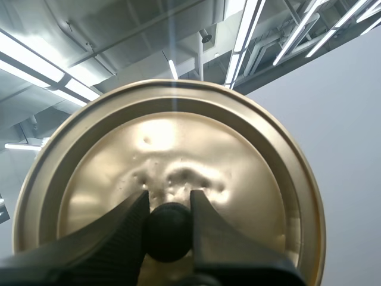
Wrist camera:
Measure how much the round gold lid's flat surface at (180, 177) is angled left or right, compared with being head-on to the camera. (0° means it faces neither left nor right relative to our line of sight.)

left by 3°

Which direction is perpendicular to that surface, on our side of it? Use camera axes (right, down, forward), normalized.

x=-0.01, y=-0.20, z=-0.98

